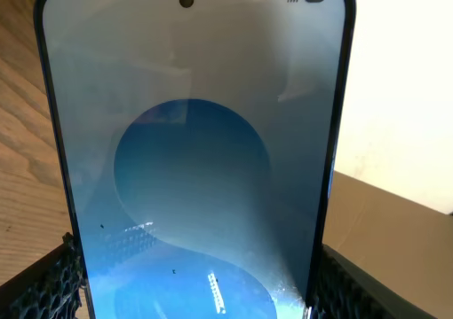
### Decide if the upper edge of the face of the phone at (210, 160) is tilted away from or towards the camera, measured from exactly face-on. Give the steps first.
Normal (right, down, forward): (0.01, 0.33, -0.94)
Result: towards

